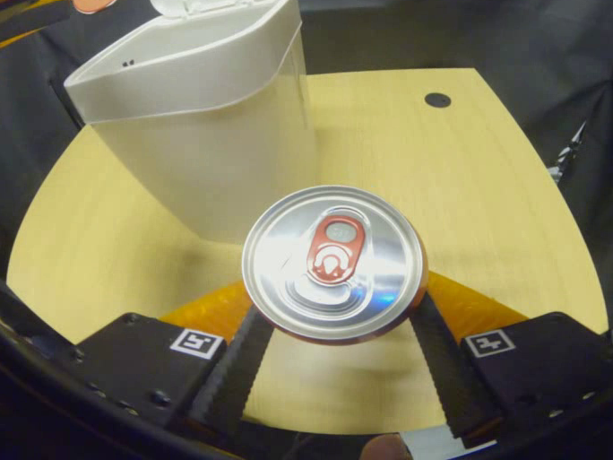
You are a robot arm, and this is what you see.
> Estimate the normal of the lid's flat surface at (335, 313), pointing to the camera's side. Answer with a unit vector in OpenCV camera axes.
x=-0.16, y=-0.18, z=-0.97
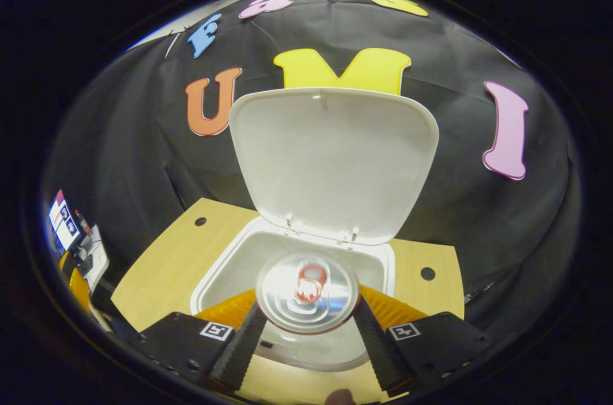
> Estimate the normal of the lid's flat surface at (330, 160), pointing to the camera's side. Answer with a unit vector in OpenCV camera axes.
x=-0.35, y=0.64, z=-0.68
